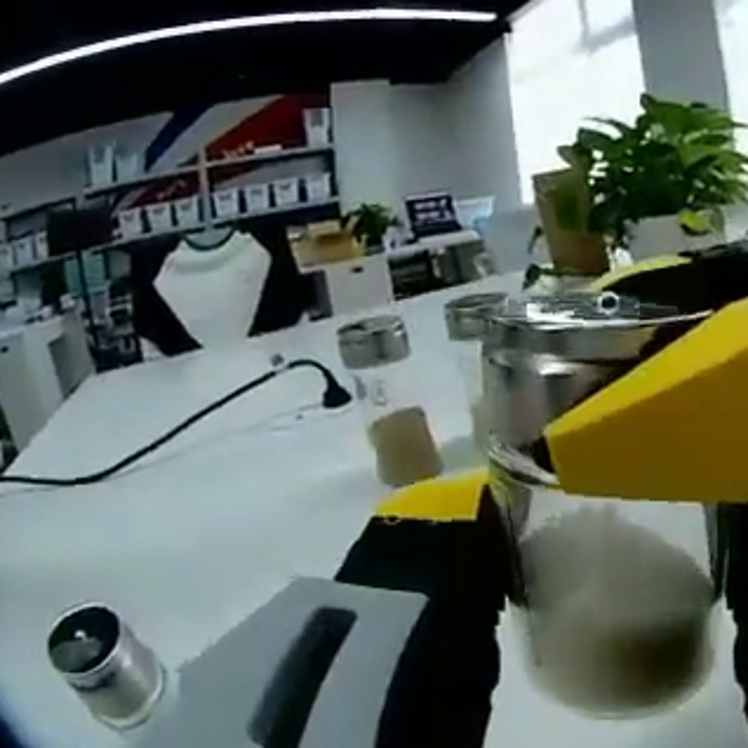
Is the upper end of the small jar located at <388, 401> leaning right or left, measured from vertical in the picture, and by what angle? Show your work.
Ends: upper <367, 319>; lower <414, 482>
Result: Left by 16°
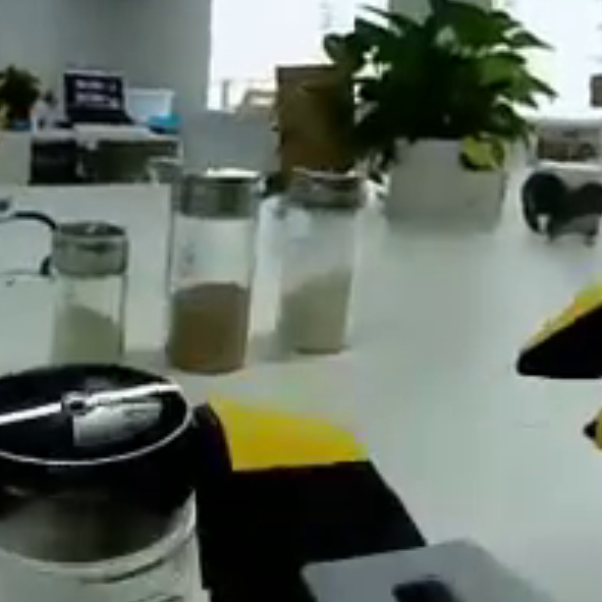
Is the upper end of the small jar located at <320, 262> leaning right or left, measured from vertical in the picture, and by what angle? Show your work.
Ends: upper <327, 171>; lower <308, 354>
Result: Right by 6°
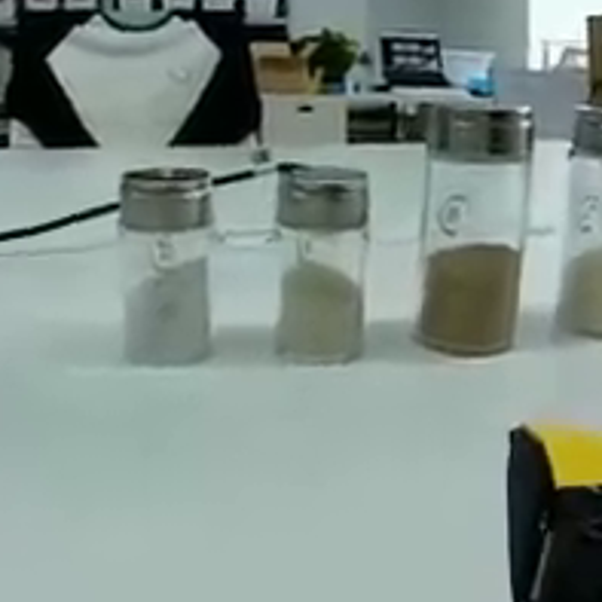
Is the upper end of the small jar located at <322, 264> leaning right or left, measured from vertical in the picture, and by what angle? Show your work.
Ends: upper <323, 166>; lower <320, 362>
Result: Right by 1°
